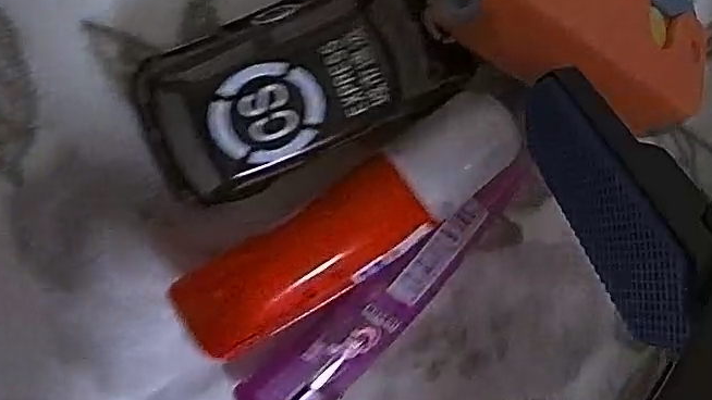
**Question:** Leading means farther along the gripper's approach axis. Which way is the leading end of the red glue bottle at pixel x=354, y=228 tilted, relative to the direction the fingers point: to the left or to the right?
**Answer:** Right

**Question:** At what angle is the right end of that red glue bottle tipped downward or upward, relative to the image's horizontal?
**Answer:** Up by 35 degrees

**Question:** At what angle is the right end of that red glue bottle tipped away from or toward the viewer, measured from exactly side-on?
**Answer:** Away by 2 degrees

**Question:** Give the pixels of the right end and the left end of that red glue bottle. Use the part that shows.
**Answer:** x=507, y=107 and x=190, y=332

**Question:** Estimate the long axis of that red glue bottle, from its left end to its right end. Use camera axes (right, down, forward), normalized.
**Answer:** x=0.80, y=-0.60, z=0.06

